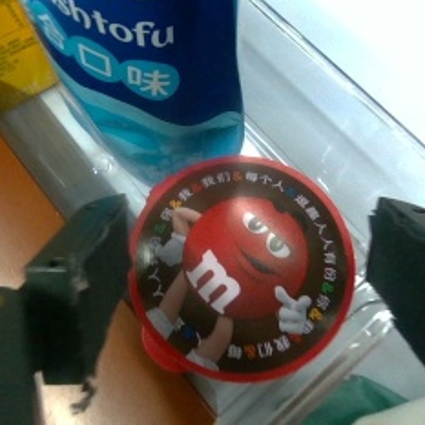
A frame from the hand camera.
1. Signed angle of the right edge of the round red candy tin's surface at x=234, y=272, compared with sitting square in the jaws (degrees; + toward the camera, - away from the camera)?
0
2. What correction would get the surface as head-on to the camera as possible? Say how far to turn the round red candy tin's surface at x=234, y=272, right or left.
turn it left by 4 degrees
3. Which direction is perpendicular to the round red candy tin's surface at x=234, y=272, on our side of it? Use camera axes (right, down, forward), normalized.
(0.02, -0.24, -0.97)
